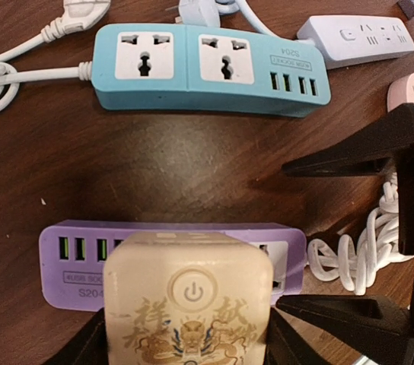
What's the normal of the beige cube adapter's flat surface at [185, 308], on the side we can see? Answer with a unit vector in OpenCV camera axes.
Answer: (0.19, -0.11, -0.97)
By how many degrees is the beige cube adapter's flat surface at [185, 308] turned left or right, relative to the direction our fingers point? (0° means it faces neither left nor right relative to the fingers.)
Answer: Right by 8 deg.
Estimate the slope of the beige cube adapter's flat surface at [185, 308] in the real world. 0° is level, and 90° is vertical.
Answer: 4 deg.
